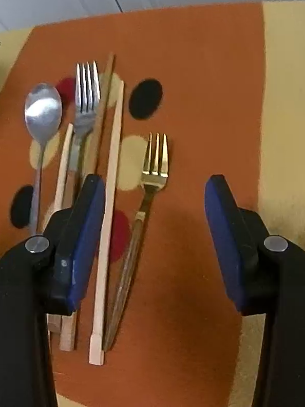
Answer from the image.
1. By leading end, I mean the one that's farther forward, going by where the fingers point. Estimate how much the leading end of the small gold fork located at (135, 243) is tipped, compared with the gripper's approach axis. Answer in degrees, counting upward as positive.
44
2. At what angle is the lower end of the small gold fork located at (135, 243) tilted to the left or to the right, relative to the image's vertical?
15° left.
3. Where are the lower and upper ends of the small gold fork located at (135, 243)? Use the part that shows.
(105, 350) and (164, 134)
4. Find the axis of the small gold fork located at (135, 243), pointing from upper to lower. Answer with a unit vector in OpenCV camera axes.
x=-0.24, y=0.94, z=-0.23
